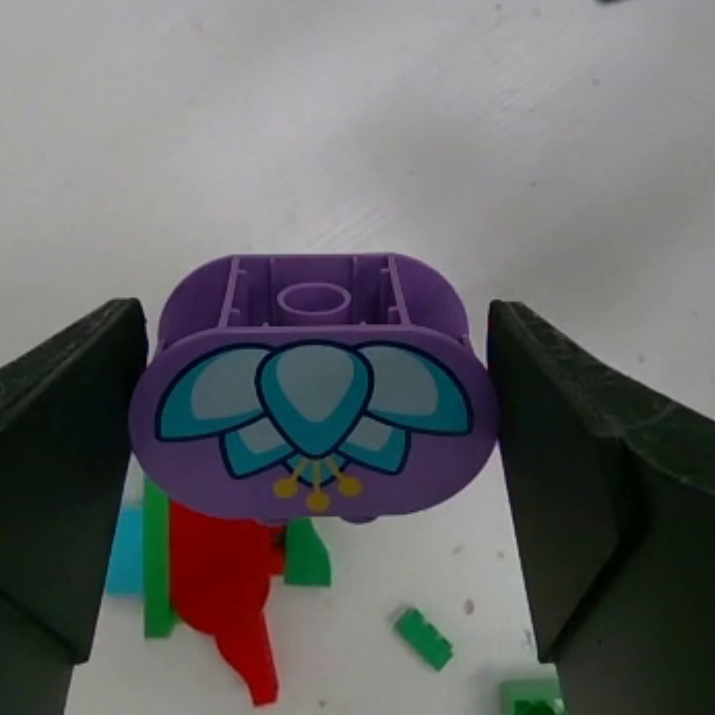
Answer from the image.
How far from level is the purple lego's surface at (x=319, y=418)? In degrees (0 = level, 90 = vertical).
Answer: 32°
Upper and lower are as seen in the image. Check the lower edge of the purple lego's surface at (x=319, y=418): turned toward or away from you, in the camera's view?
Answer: away
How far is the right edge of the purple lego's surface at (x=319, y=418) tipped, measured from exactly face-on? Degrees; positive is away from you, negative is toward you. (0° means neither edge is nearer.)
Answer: 0
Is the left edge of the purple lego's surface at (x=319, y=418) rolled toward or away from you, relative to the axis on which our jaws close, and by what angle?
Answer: 2° toward
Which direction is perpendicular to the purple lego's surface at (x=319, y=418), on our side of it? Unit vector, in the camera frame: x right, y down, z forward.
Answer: x=0.04, y=0.47, z=-0.88
